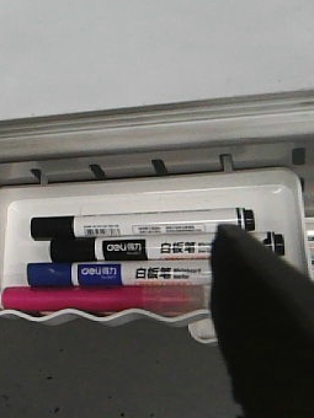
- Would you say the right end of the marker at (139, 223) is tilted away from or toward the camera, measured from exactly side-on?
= Toward.
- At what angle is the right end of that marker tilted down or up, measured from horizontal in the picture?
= Up by 3 deg.
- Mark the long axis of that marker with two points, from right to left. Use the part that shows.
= (254, 218) and (31, 229)
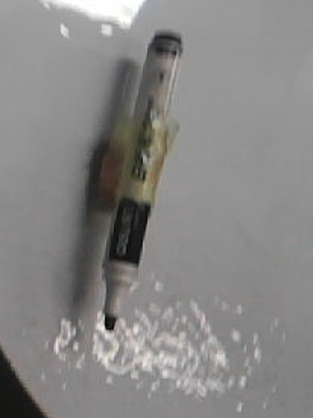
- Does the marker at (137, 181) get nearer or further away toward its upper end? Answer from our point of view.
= Further away.
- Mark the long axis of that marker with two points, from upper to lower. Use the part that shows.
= (166, 31) and (109, 329)
